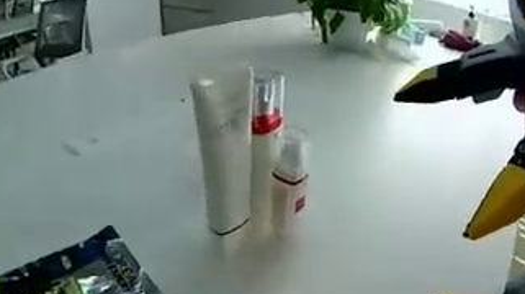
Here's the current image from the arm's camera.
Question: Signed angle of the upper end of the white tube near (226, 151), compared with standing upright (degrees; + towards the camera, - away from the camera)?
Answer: -3

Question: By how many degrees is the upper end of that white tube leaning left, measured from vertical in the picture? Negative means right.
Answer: 3

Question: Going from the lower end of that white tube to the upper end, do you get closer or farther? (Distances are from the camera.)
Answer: closer

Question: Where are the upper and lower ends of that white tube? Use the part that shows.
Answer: (221, 68) and (229, 234)

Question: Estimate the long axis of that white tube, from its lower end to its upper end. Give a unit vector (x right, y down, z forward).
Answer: (0.01, -0.88, -0.47)

